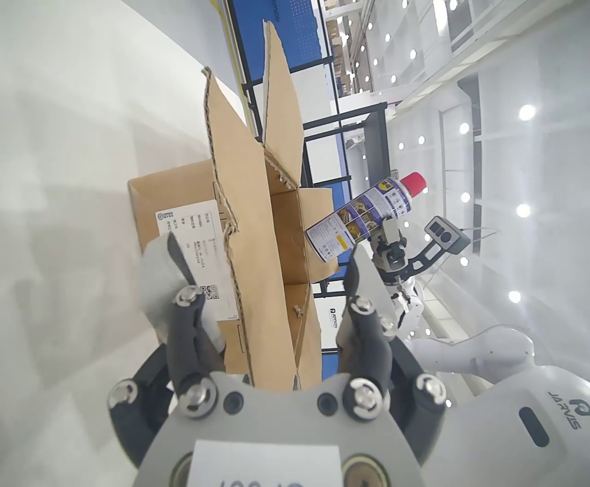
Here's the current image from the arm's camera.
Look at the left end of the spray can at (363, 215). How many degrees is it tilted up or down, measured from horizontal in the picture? 34° down.
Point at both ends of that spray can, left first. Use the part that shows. (314, 249) and (421, 176)
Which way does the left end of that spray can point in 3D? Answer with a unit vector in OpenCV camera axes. (-0.81, 0.56, 0.16)
